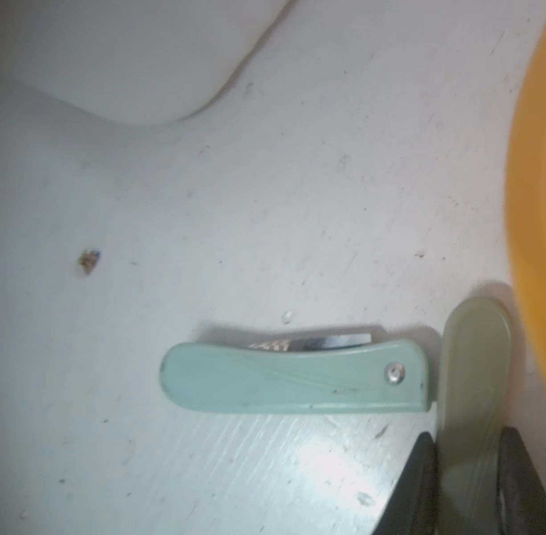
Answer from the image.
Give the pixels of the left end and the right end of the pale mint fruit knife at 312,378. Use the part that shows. 156,384 and 429,374
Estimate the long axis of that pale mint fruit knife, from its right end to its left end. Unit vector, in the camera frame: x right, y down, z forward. [-0.83, 0.07, 0.55]
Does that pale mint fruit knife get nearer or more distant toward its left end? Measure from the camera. more distant
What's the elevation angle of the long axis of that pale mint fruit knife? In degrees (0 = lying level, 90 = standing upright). 0 degrees
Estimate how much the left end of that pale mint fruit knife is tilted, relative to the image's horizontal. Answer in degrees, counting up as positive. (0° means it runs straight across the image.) -2
